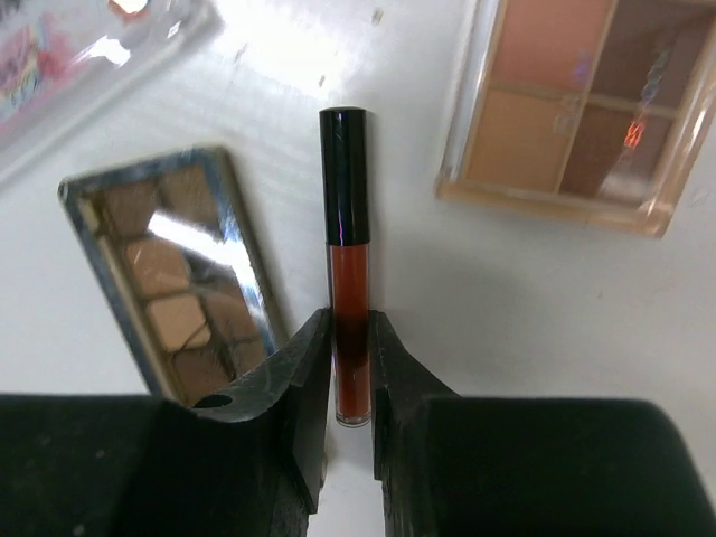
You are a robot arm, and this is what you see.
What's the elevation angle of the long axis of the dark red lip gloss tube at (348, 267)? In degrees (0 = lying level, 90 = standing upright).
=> 1 deg.
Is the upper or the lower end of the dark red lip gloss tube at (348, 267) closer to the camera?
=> Upper.
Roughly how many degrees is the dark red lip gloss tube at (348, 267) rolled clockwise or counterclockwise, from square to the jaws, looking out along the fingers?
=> Counterclockwise by 1 deg.
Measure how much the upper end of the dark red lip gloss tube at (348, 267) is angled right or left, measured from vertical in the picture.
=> Left by 2 deg.
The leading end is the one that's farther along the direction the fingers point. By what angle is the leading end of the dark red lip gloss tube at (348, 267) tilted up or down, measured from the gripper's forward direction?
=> Up by 59 deg.
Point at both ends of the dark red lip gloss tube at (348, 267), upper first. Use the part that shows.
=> (344, 107) and (353, 426)
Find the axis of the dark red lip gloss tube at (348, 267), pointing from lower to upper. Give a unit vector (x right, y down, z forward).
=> [-0.02, -0.95, -0.33]
